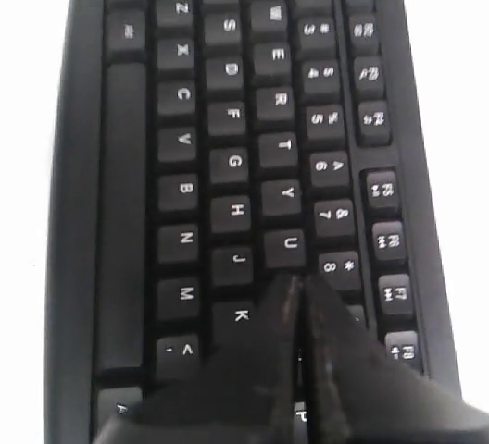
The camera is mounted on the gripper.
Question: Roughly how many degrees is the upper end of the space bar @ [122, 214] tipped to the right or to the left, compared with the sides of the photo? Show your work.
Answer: Ends: upper [125, 62]; lower [118, 370]
Result: right by 1°

